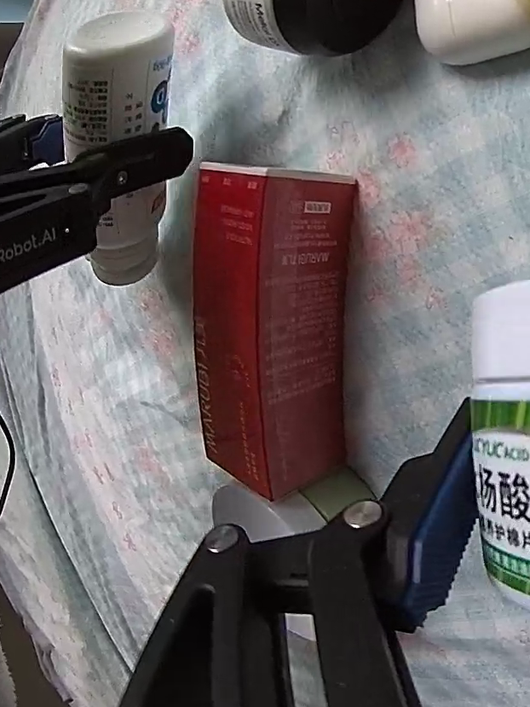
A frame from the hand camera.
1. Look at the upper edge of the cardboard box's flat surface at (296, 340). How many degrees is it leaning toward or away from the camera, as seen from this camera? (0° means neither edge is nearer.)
19 deg toward
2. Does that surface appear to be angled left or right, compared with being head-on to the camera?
right
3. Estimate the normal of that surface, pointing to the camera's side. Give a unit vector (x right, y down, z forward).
x=0.53, y=0.28, z=-0.80
